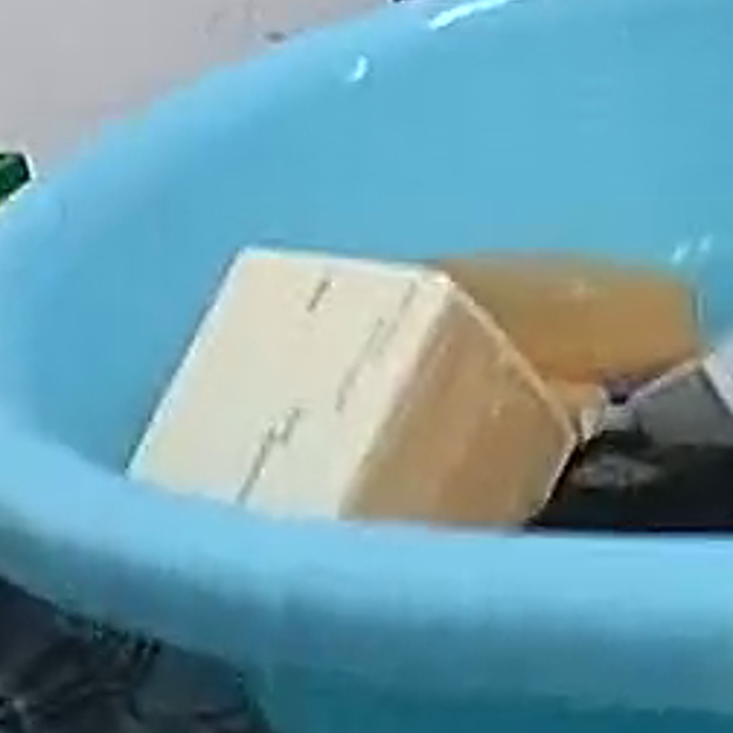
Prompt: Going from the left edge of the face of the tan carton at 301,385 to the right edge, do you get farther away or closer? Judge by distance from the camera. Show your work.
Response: Normal (right, down, forward): x=-0.45, y=-0.51, z=-0.73
Result: Closer.

